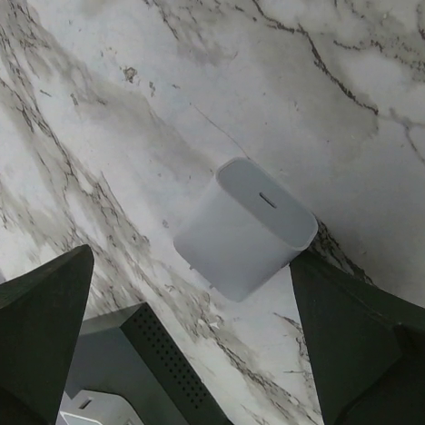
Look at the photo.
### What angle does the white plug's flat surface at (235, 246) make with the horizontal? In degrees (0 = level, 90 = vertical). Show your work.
Normal (right, down, forward): x=-0.38, y=0.46, z=-0.81
Up: x=-0.51, y=0.43, z=-0.74
Result: 8 degrees

